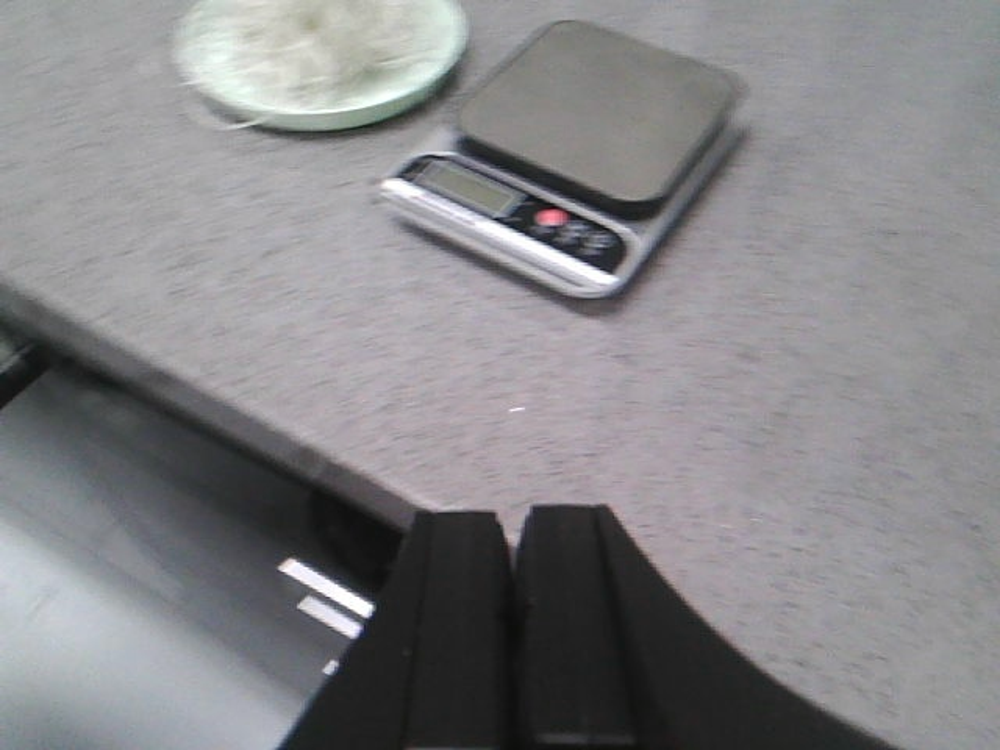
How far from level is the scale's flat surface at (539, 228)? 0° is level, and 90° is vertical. 7 degrees
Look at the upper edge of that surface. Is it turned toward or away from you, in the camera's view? away from me
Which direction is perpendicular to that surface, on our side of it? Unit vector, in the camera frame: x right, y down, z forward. [-0.02, -0.51, -0.86]
